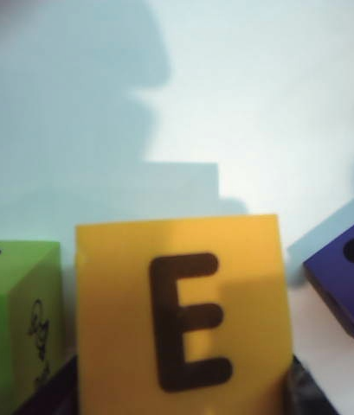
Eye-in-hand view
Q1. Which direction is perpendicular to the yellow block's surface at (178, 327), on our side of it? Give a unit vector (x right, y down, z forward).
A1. (0.11, -0.21, -0.97)

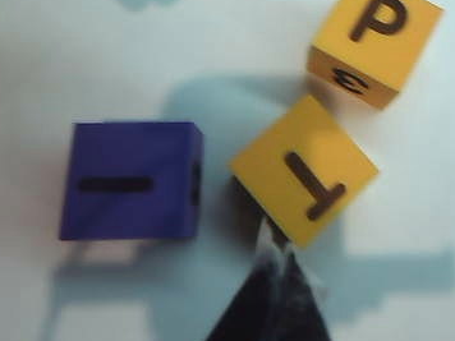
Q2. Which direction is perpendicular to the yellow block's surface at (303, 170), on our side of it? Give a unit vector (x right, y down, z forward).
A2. (-0.08, -0.09, -0.99)

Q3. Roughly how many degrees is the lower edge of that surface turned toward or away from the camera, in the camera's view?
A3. Toward by 5°.

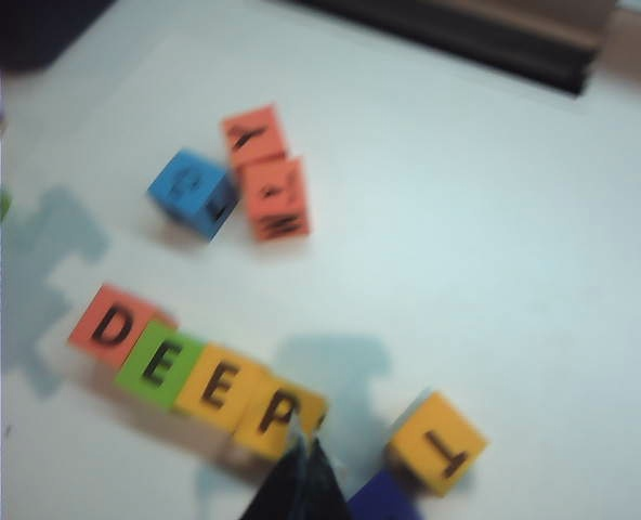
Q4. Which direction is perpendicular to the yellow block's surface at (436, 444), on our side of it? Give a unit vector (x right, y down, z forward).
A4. (-0.08, -0.37, -0.92)

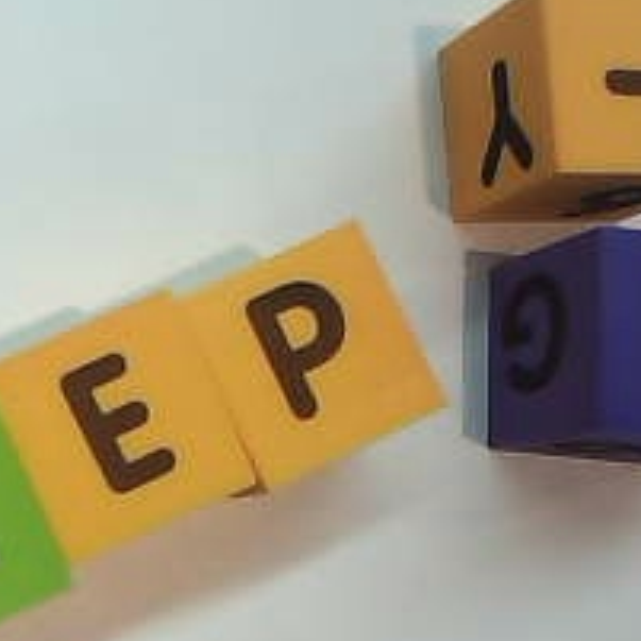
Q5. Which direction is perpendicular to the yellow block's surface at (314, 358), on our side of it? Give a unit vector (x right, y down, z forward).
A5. (0.40, -0.18, -0.90)

